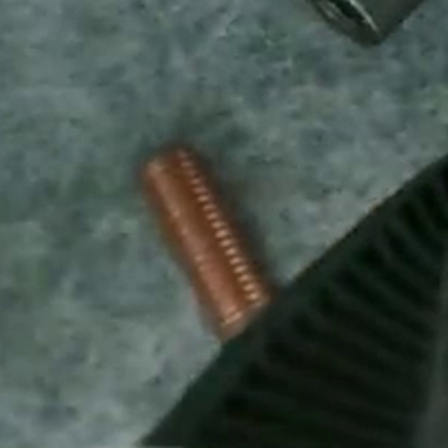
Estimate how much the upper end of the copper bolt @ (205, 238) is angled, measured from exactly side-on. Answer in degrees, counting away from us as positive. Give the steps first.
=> Ends: upper (158, 154); lower (252, 323)
Axis, lower to upper (right, down, forward): [-0.48, -0.85, 0.24]
Result: 14
